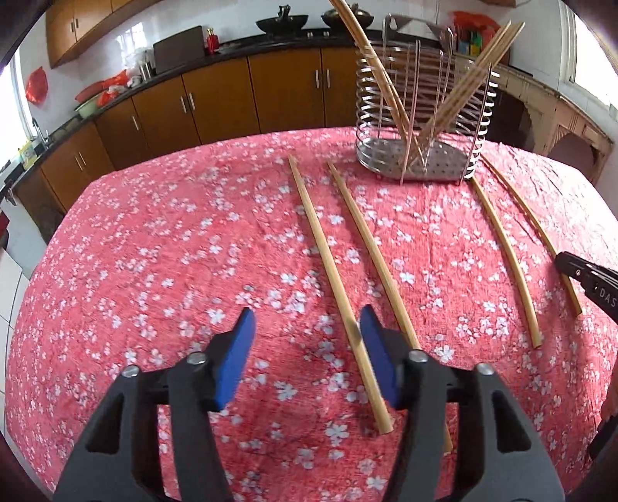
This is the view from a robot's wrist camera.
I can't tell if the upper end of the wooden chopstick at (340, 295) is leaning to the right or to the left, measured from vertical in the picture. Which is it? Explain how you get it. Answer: Ends: upper (289, 156); lower (386, 433)
Result: Left
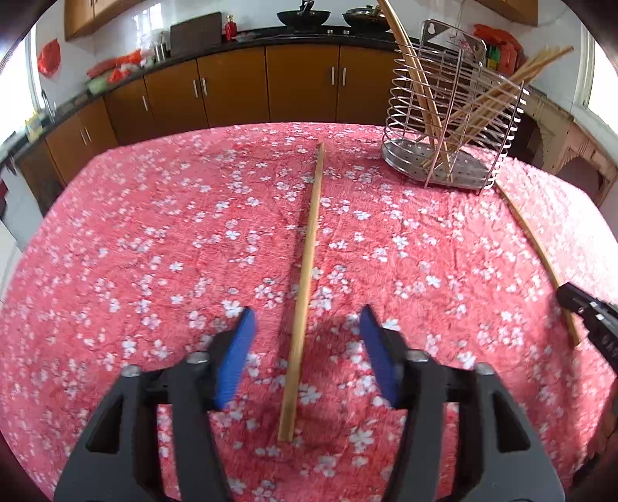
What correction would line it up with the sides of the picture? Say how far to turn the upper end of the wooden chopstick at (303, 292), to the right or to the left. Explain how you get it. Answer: Ends: upper (322, 141); lower (284, 442)
Result: Turn it left by 7 deg
